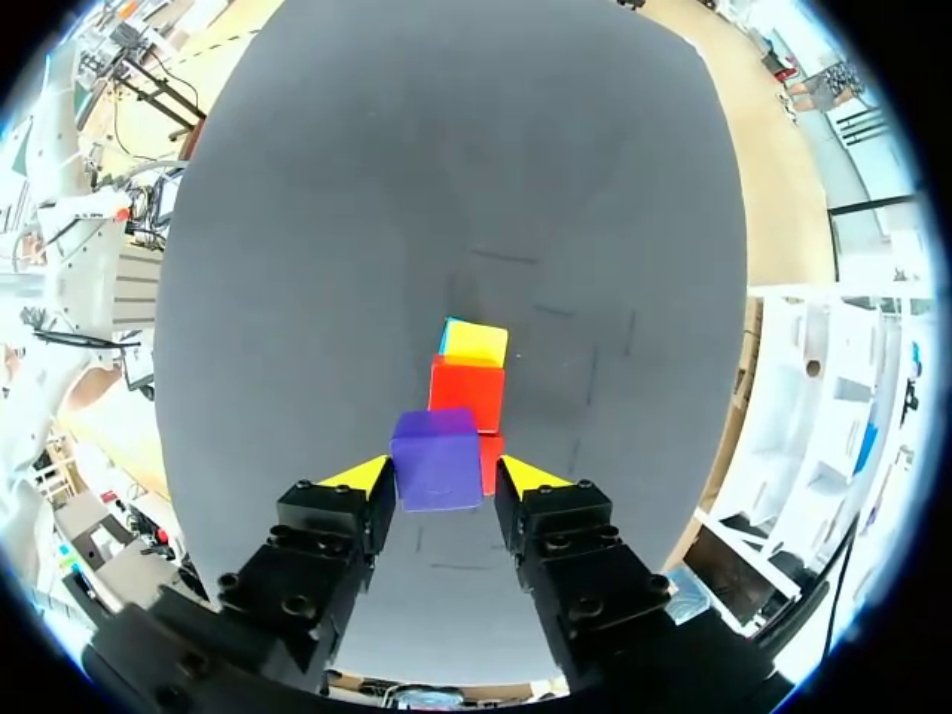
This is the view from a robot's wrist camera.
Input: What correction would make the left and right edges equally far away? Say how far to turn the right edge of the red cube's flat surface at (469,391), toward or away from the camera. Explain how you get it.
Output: Normal (right, down, forward): [0.15, 0.09, -0.98]
Result: Turn it toward the camera by 8 degrees.
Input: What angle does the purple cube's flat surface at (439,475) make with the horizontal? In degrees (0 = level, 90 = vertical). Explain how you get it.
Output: Normal (right, down, forward): [0.03, 0.10, -0.99]
Up: [0.09, 0.13, -0.99]
Result: 4 degrees.
